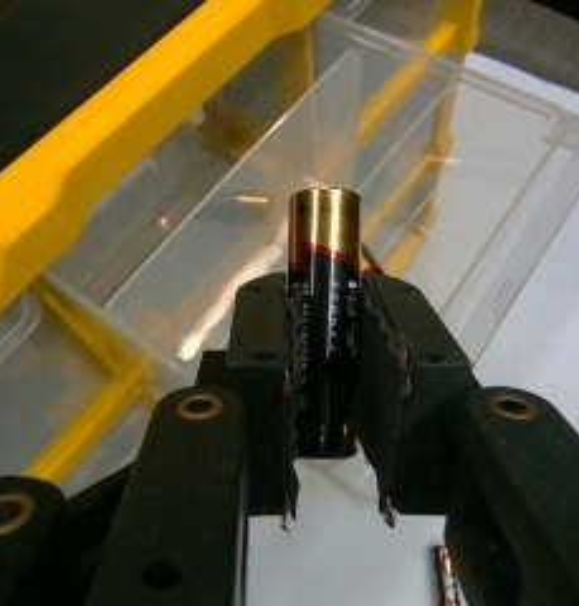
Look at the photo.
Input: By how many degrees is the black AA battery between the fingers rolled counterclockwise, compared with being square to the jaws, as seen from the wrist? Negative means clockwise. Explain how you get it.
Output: Ends: upper <327, 190>; lower <328, 456>
Axis, lower to upper (right, down, forward): x=0.00, y=-1.00, z=0.05
Fingers: x=-0.03, y=-0.30, z=0.95
Result: 0
